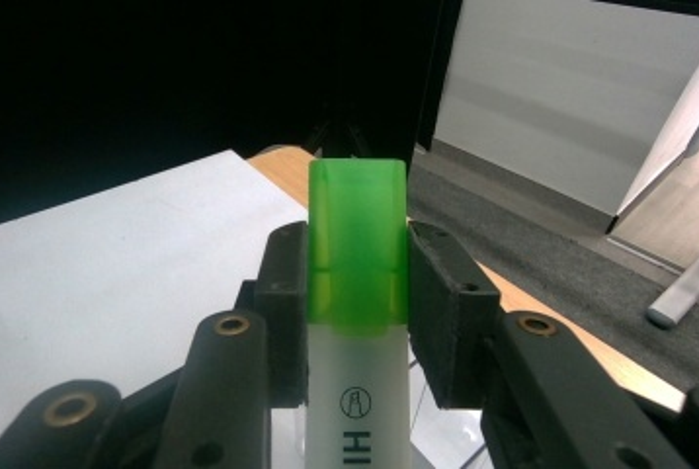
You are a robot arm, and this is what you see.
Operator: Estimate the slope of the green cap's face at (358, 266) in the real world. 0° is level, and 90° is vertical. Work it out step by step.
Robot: Normal (right, down, forward): x=0.19, y=-0.20, z=-0.96
Up: x=0.08, y=-0.77, z=-0.63
Result: 39°
